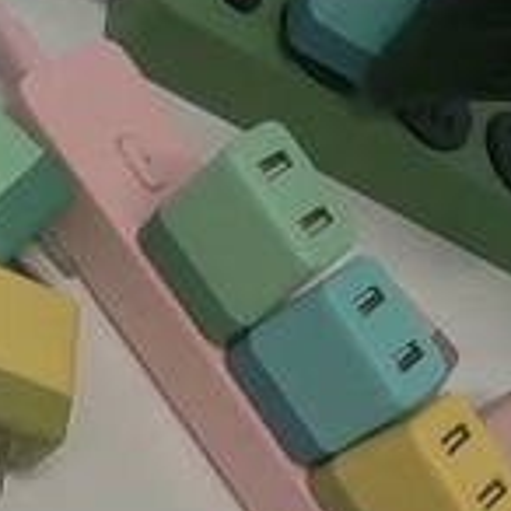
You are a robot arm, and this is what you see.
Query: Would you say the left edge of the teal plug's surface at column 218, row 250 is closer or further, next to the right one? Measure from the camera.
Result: Further.
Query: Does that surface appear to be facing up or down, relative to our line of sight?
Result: Down.
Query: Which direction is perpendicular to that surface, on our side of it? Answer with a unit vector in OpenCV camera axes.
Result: x=-0.56, y=0.34, z=-0.76
